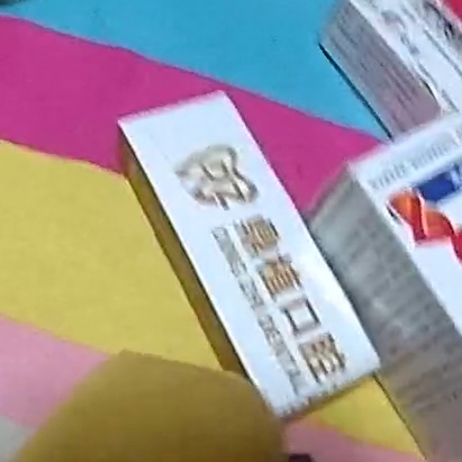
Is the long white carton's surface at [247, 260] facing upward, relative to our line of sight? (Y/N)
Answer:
Y
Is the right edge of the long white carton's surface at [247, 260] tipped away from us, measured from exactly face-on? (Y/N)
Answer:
Y
